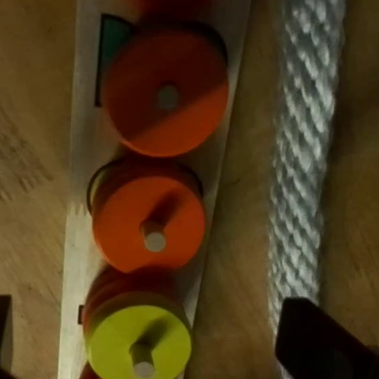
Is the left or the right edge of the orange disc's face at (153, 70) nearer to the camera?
left
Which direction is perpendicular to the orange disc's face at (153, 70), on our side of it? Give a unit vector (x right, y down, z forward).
[0.22, 0.30, -0.93]
